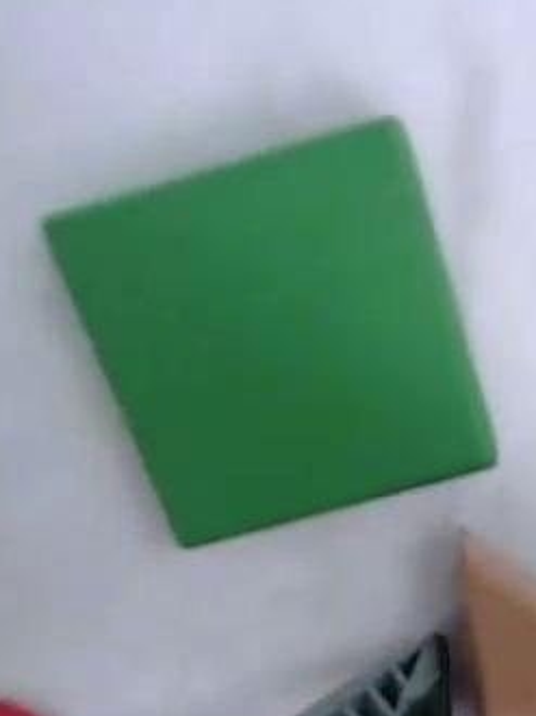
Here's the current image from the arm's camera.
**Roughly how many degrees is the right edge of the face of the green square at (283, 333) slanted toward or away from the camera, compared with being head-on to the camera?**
12 deg toward

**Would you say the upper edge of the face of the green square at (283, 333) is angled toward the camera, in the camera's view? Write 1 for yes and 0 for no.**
1

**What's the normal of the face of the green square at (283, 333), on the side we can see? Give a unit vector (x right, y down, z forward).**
x=-0.21, y=0.21, z=-0.95

